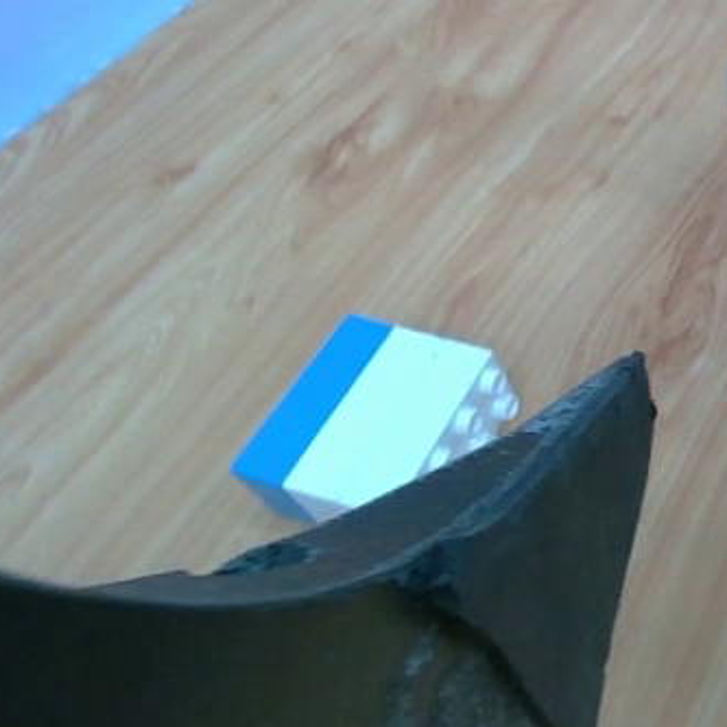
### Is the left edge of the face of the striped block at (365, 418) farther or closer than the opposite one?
farther

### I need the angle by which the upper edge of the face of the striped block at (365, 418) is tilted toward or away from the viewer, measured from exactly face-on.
away from the viewer by 34 deg

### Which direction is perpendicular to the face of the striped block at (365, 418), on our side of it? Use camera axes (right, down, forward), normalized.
[-0.36, -0.56, -0.75]

